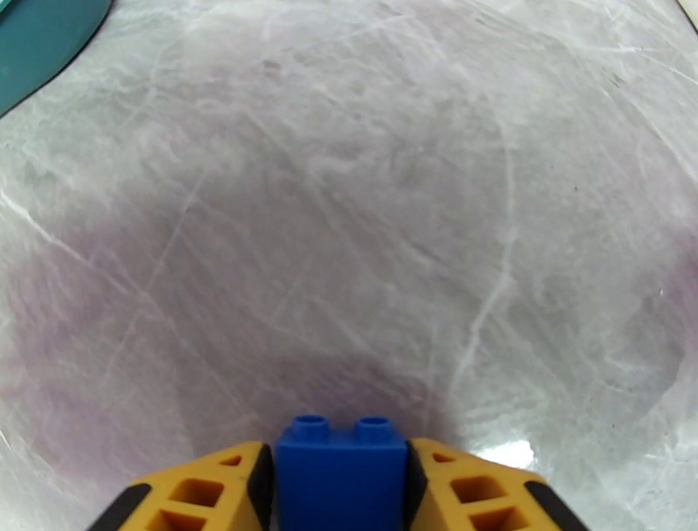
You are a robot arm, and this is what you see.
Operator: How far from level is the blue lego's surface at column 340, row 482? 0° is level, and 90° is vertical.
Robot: 1 deg
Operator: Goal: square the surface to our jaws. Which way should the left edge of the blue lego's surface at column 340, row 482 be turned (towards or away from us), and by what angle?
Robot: Turn it towards us by 1 deg
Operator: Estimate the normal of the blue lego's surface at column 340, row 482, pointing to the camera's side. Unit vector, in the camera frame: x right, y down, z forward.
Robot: x=0.01, y=-0.11, z=-0.99
